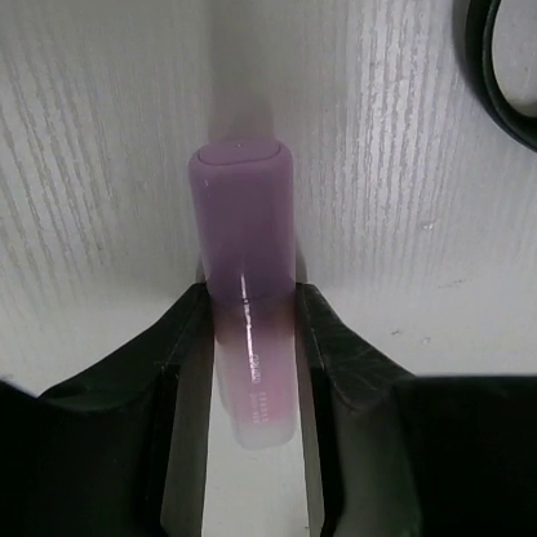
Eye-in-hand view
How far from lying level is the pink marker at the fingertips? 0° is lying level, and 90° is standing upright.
0°
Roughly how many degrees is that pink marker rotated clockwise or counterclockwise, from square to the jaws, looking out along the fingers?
1° counterclockwise
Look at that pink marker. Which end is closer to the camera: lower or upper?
upper
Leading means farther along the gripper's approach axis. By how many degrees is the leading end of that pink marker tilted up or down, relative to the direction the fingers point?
75° up
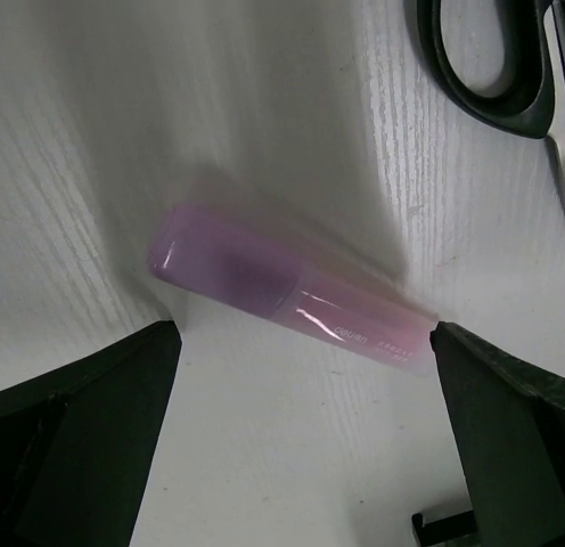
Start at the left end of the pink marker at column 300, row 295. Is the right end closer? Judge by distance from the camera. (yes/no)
no
